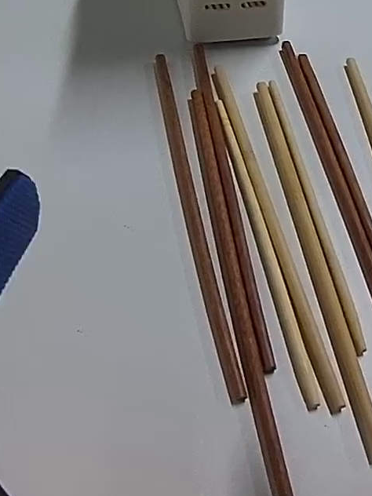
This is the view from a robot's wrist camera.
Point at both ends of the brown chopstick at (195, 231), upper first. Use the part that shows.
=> (159, 54) and (239, 402)
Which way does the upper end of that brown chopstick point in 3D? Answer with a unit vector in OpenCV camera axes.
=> (-0.15, -0.79, 0.59)
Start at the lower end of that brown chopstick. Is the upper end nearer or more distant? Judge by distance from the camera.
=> more distant
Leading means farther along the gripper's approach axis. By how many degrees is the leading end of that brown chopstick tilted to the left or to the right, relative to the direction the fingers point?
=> to the left by 13 degrees
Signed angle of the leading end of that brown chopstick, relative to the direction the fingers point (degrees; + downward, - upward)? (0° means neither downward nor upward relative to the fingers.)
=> -14
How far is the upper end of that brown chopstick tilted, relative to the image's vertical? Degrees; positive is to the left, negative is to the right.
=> 13
